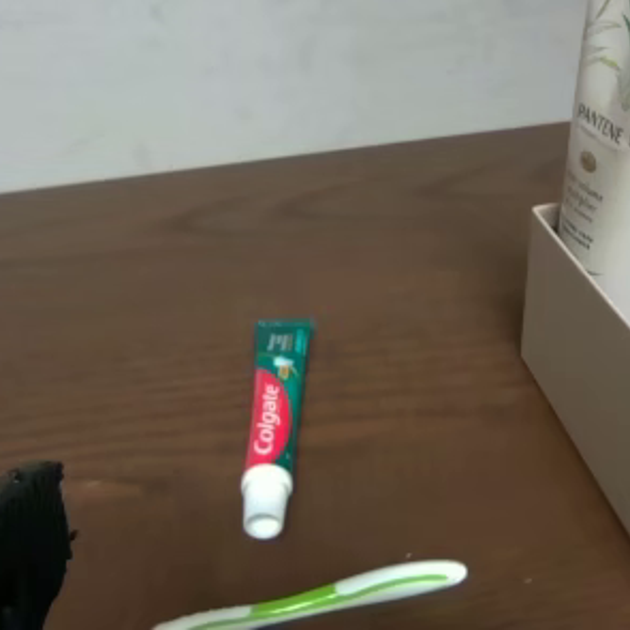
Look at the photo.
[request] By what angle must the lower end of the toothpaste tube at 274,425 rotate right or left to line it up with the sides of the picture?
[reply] Turn it right by 6°
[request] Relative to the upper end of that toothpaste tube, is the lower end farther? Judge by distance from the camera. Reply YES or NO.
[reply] NO
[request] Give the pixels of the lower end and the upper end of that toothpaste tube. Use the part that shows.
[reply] 263,539 and 285,318
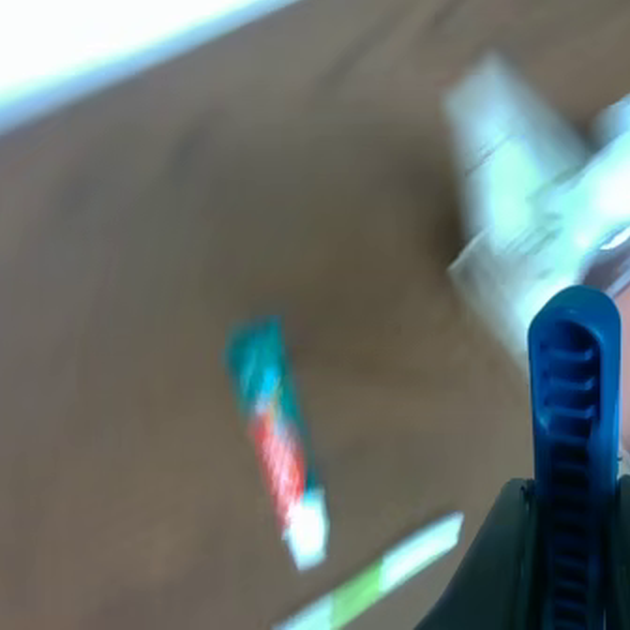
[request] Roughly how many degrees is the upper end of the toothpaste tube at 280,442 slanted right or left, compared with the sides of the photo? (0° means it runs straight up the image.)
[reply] Left by 16°
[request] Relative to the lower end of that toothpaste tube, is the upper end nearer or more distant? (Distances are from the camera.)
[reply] More distant
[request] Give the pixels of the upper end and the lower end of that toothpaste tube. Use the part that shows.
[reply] 245,324 and 315,564
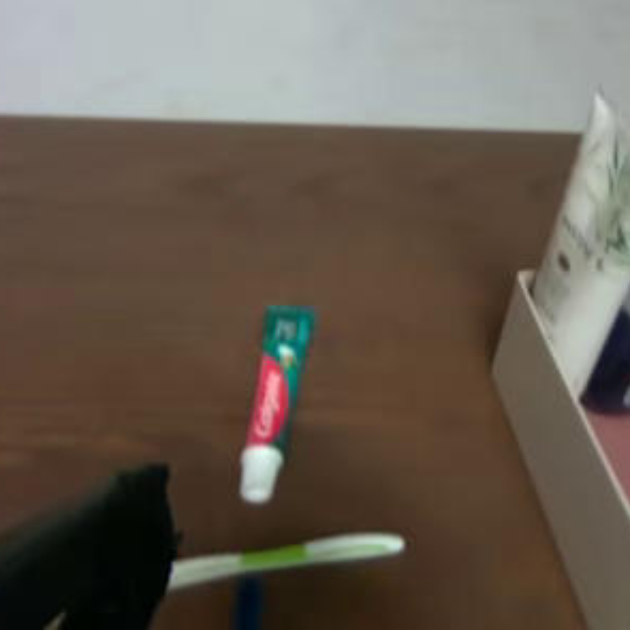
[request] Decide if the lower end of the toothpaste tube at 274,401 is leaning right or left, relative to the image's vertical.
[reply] Left
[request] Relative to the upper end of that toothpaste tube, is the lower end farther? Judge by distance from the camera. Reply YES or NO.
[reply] NO
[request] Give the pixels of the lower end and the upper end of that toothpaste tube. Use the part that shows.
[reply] 255,503 and 292,305
